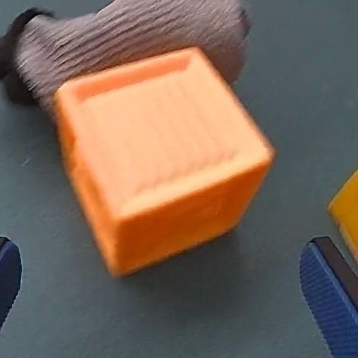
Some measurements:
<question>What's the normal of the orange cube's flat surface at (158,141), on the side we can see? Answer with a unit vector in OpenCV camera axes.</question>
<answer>(0.14, -0.48, -0.87)</answer>
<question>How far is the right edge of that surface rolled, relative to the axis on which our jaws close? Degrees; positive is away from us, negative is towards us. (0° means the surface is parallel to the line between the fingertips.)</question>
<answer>5</answer>
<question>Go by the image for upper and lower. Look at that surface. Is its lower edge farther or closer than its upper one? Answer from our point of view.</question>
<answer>closer</answer>
